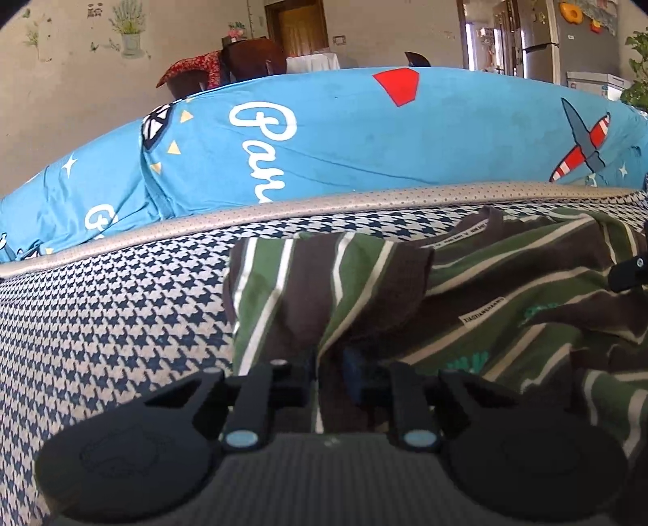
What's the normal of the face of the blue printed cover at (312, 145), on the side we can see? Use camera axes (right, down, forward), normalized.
x=-0.05, y=0.25, z=-0.97
